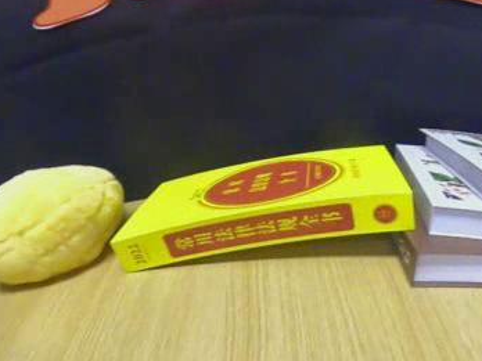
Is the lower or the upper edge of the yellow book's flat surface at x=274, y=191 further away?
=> The upper edge
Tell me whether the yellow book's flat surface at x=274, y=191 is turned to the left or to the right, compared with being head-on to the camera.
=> To the left
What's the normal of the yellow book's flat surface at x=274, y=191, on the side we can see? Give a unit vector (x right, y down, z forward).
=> x=-0.28, y=-0.91, z=-0.31
